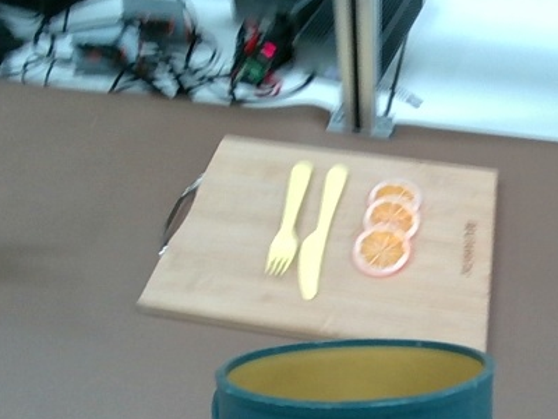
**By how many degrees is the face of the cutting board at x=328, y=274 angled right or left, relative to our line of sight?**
6 degrees left

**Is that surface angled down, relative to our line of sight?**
no

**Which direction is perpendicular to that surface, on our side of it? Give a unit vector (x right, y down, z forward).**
[-0.14, -0.66, -0.73]

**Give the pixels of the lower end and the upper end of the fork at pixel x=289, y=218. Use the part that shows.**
x=276, y=276 and x=303, y=160

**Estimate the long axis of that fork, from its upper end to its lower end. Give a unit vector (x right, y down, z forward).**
[-0.19, 0.75, -0.63]

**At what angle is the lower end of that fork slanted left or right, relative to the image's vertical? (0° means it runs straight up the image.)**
13 degrees left

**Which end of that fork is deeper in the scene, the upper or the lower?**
upper

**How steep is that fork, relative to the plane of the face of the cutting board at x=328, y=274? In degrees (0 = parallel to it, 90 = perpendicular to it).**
0 degrees

